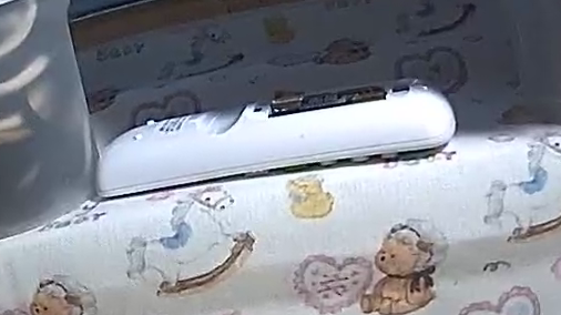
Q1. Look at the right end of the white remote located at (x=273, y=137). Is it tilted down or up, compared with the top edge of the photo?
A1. up

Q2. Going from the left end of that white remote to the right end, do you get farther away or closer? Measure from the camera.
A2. closer

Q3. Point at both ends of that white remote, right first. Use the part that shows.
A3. (x=454, y=111) and (x=92, y=171)

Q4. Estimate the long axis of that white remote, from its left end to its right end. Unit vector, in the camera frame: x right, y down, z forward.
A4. x=0.97, y=-0.16, z=-0.18

